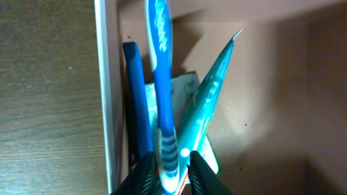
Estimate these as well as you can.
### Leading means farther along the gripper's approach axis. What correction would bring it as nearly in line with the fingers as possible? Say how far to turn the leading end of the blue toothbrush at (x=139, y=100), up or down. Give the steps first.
Ends: upper (x=131, y=42); lower (x=147, y=157)
Axis, lower to upper (right, down, forward): [-0.15, -0.99, 0.06]
Fingers: [0.01, -0.44, 0.90]
Result: turn it down by 61 degrees

